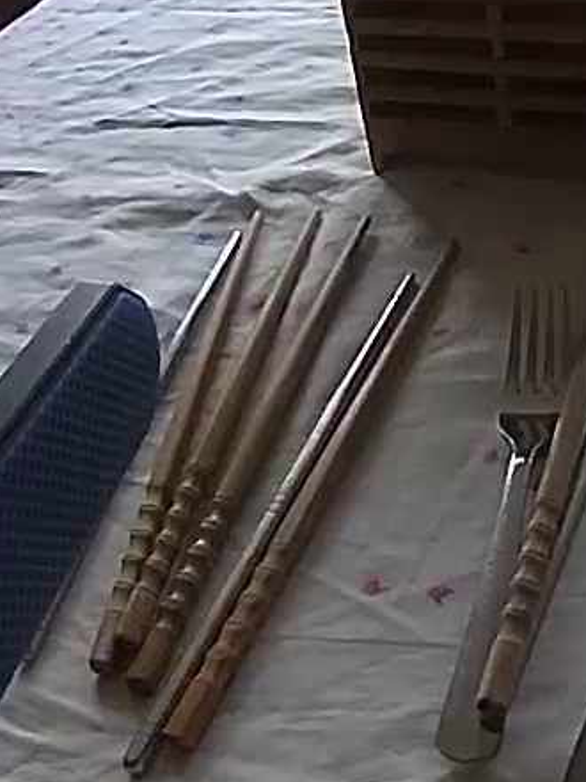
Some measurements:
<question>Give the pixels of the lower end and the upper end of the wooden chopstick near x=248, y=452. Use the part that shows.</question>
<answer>x=137, y=686 and x=366, y=215</answer>
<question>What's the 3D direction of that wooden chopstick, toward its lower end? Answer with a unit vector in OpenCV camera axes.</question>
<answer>[-0.32, 0.65, -0.69]</answer>
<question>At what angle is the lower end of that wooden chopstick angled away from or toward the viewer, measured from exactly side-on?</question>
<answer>43° toward</answer>
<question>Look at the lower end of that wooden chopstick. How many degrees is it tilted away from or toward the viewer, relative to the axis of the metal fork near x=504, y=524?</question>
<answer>2° away</answer>
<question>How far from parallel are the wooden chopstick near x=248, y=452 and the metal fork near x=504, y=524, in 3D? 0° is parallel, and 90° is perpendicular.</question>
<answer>2°</answer>
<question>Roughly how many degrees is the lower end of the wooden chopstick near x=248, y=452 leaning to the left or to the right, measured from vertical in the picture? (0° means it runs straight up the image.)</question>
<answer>26° left</answer>
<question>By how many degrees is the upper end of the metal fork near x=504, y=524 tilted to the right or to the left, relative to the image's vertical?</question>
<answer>12° right</answer>
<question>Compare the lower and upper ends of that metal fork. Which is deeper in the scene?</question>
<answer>upper</answer>
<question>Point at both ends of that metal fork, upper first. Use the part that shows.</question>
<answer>x=555, y=284 and x=453, y=760</answer>
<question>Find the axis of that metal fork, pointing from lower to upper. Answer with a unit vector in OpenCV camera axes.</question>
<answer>[0.32, -0.62, 0.71]</answer>
